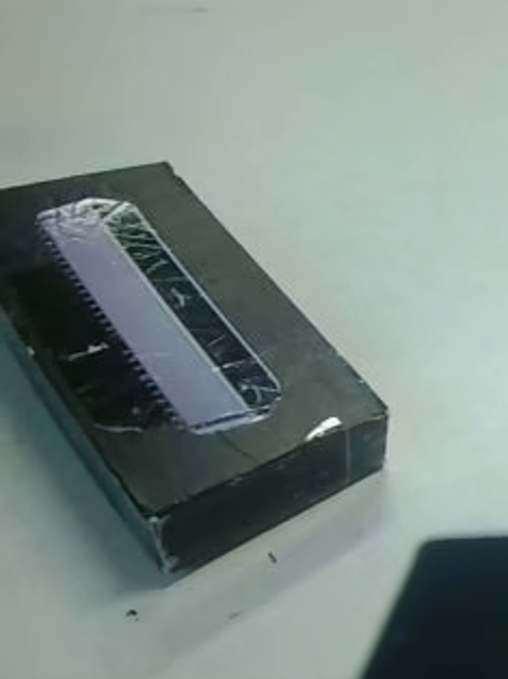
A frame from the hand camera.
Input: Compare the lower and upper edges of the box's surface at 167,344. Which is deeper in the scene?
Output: The upper edge.
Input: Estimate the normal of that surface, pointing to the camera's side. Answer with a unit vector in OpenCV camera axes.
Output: (-0.13, -0.67, -0.73)
